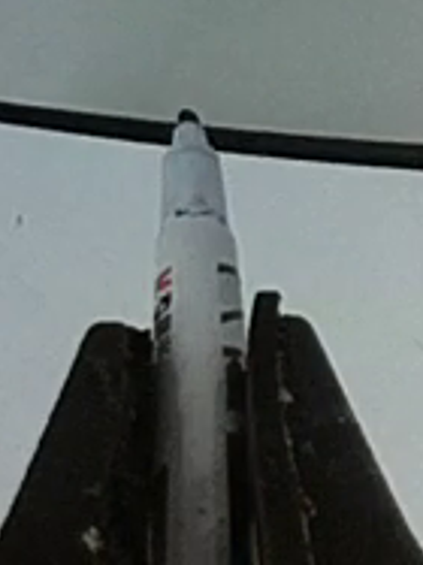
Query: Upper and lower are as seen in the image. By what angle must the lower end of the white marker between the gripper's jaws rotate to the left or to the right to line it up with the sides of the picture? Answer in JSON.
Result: {"turn": "right", "degrees": 1}
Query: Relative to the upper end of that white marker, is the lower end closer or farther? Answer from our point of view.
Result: closer
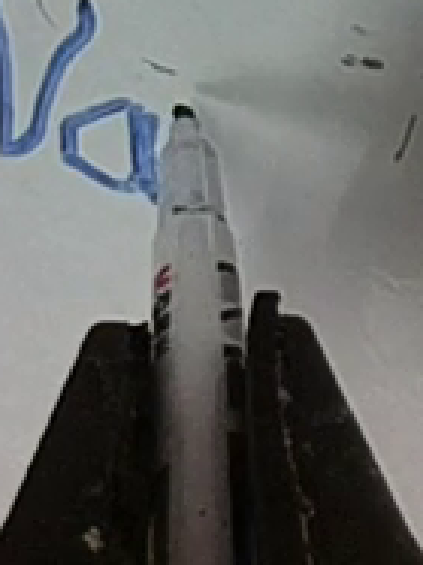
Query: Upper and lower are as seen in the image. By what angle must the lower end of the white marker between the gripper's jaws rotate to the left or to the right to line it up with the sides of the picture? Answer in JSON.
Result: {"turn": "left", "degrees": 1}
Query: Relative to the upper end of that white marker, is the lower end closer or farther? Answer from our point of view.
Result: closer
